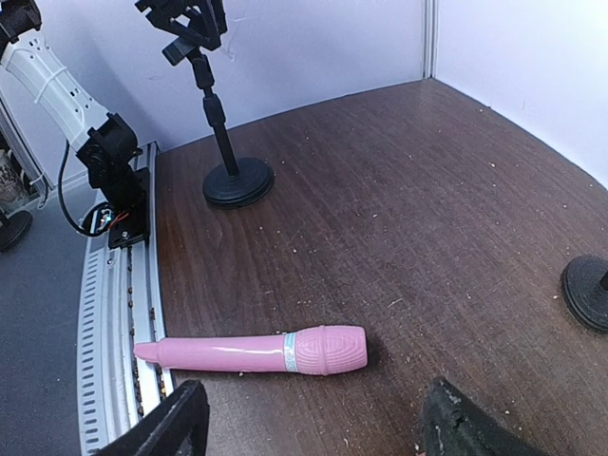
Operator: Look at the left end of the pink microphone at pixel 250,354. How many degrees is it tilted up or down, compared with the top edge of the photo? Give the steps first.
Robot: Ends: left 134,352; right 365,346
Result: 1° down
